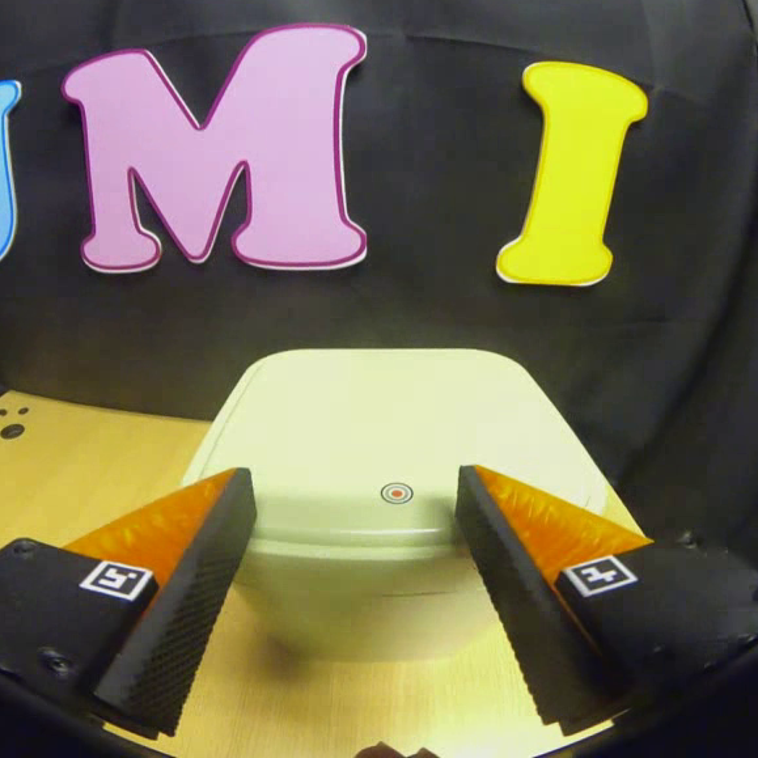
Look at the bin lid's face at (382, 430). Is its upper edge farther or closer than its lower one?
Farther.
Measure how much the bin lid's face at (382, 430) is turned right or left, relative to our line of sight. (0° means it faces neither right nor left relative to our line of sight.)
3 deg right.
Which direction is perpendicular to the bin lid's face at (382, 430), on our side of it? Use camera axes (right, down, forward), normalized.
x=0.02, y=-0.87, z=-0.49
